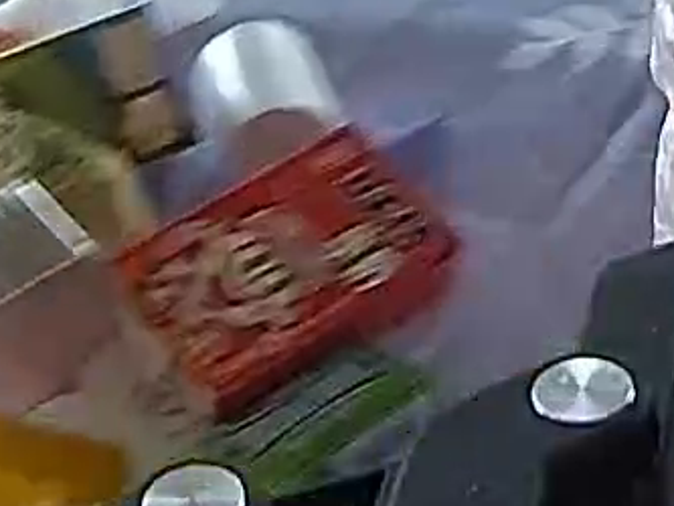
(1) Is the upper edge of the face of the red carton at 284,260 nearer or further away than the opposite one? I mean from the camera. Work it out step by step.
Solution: Normal (right, down, forward): (0.10, -0.52, -0.85)
Result: Further away
